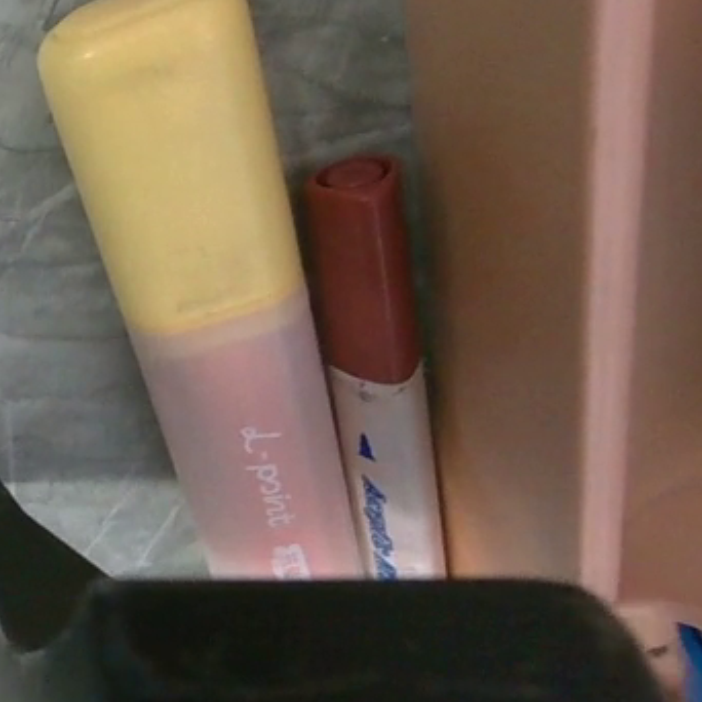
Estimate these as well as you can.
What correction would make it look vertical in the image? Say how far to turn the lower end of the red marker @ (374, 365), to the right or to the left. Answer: turn it left by 9°
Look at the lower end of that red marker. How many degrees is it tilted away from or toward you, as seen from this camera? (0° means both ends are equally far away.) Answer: away by 37°
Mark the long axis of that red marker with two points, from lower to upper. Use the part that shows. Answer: (406, 577) and (342, 160)
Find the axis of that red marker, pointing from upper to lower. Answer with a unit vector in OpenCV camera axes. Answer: [0.12, 0.81, 0.57]
